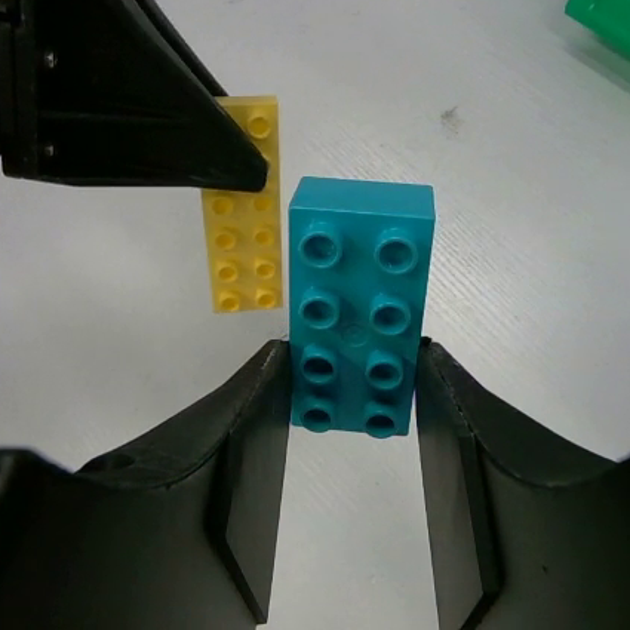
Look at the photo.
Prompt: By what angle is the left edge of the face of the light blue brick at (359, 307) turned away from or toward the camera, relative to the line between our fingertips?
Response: 4 degrees away from the camera.

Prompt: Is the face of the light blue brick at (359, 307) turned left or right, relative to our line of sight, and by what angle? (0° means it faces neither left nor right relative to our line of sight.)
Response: 5 degrees left.

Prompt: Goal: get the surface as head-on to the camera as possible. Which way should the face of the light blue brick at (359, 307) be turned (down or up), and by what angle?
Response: Turn it 27 degrees up.

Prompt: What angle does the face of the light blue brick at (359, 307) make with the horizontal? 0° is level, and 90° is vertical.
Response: 42 degrees.

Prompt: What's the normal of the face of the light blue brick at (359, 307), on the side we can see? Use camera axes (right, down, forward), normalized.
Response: [-0.15, 0.46, -0.88]

